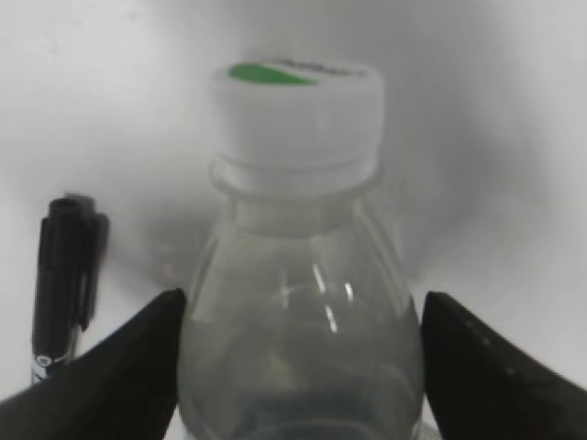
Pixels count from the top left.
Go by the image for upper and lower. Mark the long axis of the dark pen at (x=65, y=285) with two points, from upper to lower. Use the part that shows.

(x=82, y=196) and (x=48, y=382)

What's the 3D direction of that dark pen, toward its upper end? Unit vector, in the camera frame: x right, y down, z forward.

(0.33, -0.85, -0.41)

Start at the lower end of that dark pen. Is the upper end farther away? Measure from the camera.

No

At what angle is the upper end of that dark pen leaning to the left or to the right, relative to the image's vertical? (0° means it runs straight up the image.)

Right by 10 degrees

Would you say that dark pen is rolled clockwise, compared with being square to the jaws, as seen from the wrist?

Yes

